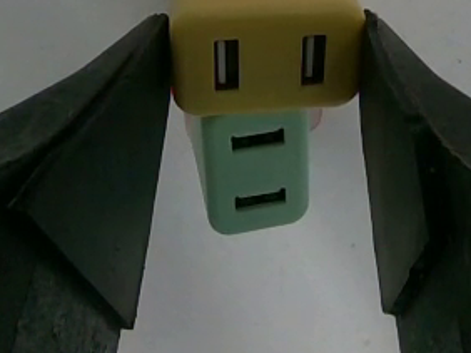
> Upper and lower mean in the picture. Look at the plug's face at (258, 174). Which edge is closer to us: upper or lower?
upper
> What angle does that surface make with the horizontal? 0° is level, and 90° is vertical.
1 degree
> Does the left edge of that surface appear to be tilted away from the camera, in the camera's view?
no
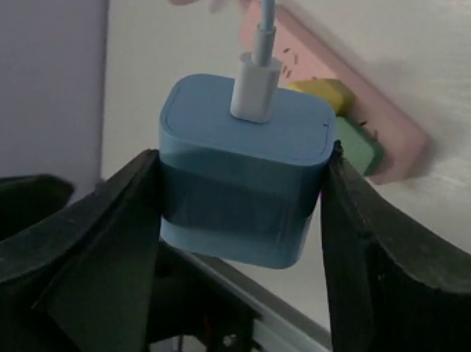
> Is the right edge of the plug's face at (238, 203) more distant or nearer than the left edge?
nearer
